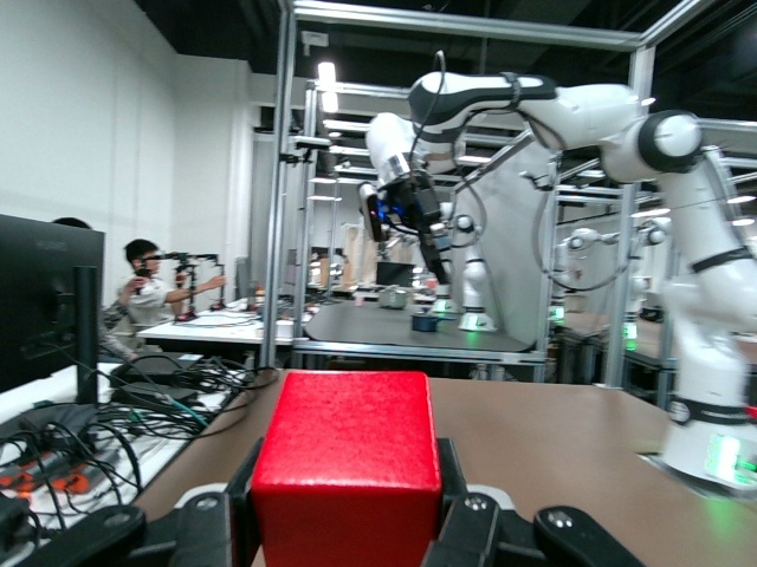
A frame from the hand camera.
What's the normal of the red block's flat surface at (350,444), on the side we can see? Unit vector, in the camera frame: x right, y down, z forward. x=0.05, y=-0.86, z=-0.52
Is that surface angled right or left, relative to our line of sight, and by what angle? 1° right.
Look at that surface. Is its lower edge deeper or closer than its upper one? Closer.
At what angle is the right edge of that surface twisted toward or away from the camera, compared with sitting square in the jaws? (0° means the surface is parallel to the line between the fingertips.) 4° away from the camera.
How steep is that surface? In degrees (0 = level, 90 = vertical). 29°.
